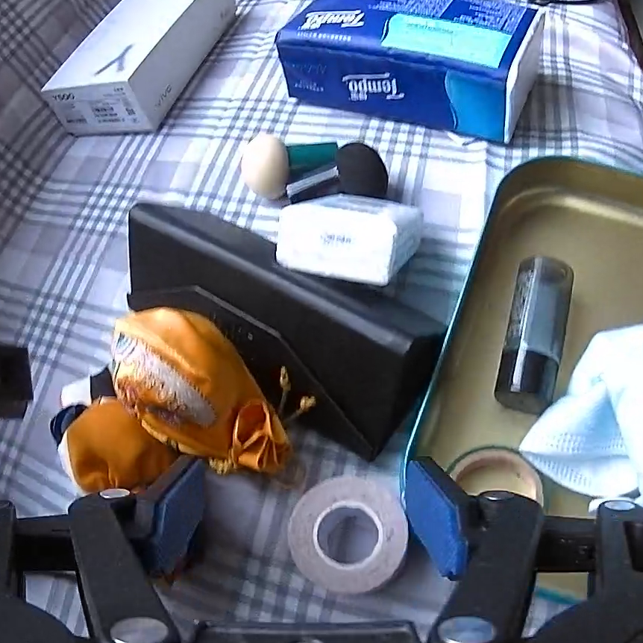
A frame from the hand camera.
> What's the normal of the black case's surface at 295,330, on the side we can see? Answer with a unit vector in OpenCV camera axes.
x=-0.56, y=0.34, z=-0.75
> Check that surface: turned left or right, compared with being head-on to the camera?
Left.
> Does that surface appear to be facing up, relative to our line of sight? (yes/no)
No.
